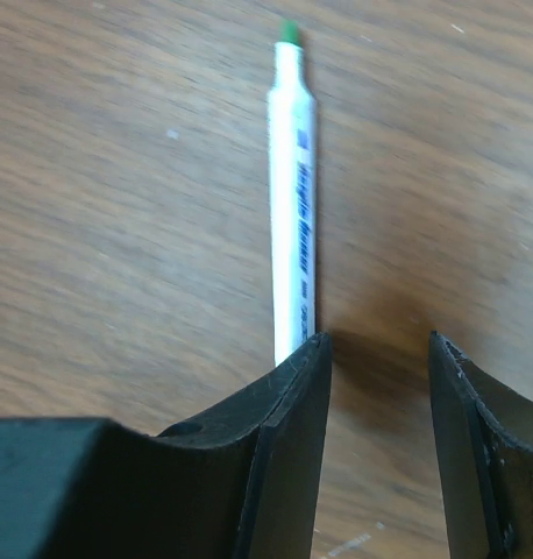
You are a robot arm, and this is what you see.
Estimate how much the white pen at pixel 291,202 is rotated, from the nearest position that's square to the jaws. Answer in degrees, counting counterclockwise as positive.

-3

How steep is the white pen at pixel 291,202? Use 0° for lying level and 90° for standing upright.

2 degrees

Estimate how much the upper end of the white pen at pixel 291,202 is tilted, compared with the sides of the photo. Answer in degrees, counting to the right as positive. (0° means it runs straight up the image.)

0

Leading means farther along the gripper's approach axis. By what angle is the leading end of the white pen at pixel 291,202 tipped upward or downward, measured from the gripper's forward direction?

50 degrees up

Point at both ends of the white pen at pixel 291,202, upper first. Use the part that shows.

292,21 and 291,363

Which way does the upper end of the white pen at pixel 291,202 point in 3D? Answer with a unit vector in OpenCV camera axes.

[-0.01, -0.98, -0.17]

